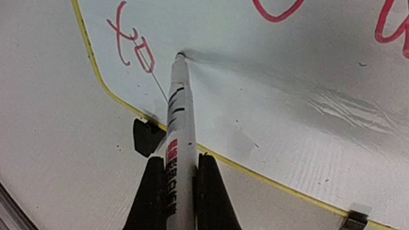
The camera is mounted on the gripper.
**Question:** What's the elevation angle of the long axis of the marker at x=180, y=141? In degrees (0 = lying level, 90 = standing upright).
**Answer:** 40°.

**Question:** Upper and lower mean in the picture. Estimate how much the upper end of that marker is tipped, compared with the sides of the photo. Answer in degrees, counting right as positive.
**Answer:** 0

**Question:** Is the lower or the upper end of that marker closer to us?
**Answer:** Lower.

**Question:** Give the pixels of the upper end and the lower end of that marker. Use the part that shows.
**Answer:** x=180, y=53 and x=181, y=229

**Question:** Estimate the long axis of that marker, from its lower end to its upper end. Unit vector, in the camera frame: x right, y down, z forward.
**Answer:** [-0.07, -0.59, 0.81]

